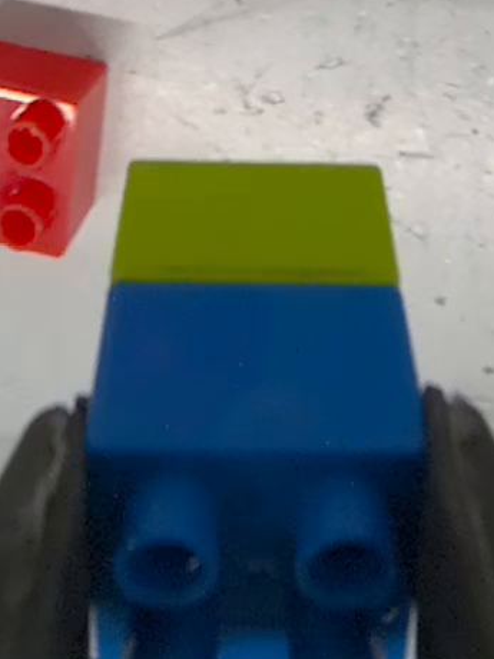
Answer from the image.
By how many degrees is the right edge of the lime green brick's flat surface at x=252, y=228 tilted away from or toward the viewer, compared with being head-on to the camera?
0 degrees

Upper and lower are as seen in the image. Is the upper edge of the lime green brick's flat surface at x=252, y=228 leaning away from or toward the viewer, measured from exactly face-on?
away

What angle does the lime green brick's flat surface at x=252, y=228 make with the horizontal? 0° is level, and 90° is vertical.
77 degrees

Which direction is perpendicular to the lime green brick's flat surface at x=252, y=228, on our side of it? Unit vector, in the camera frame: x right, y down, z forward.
(-0.01, -0.68, -0.73)

